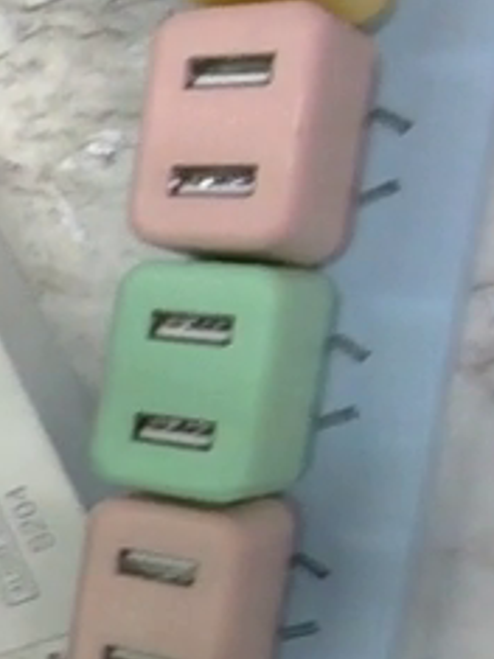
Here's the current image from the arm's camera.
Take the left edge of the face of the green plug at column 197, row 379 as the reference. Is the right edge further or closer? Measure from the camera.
closer

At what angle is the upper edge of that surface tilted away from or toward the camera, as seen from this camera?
2° toward

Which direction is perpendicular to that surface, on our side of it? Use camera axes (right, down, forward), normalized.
x=-0.21, y=-0.01, z=-0.98

